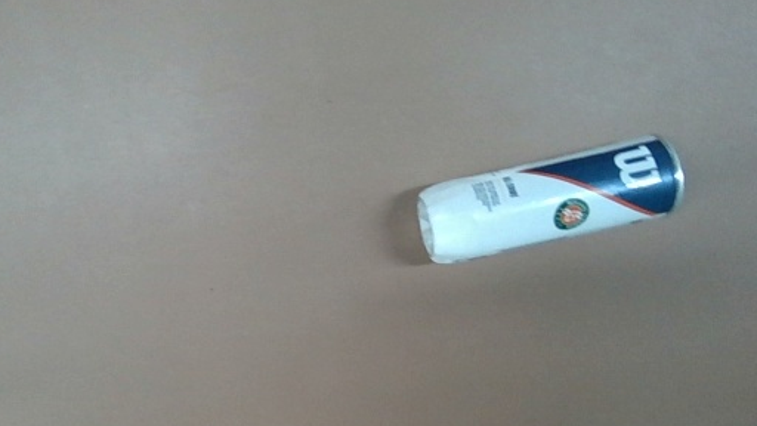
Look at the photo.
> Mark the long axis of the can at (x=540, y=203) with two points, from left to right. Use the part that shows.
(x=420, y=228) and (x=683, y=173)
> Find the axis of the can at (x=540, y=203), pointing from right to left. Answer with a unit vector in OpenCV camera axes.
x=-0.98, y=0.20, z=-0.09
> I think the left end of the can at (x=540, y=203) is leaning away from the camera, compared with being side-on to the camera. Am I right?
nope
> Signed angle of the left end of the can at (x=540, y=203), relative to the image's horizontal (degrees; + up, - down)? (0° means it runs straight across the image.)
-12
